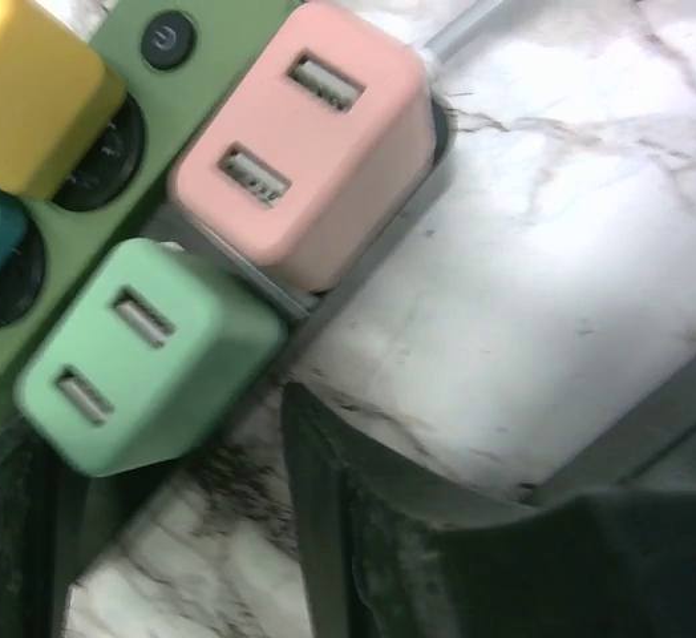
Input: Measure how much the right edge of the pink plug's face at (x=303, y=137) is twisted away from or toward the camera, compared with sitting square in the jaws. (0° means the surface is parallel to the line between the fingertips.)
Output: 16 degrees toward the camera.
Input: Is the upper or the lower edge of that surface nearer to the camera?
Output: The lower edge.
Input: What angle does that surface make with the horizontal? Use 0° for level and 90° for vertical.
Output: 5 degrees.
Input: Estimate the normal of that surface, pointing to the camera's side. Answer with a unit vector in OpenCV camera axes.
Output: [-0.06, -0.10, -0.99]
